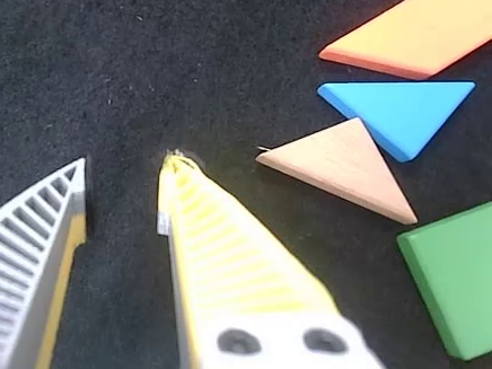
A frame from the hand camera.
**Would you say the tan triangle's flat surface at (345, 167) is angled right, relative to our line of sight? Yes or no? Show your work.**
Normal (right, down, forward): x=0.19, y=-0.10, z=-0.98
Result: Yes.

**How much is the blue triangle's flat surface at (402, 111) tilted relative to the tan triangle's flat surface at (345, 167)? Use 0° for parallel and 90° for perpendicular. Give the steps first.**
Normal (right, down, forward): x=0.18, y=-0.16, z=-0.97
Other normal: x=0.19, y=-0.10, z=-0.98
Result: 4°.

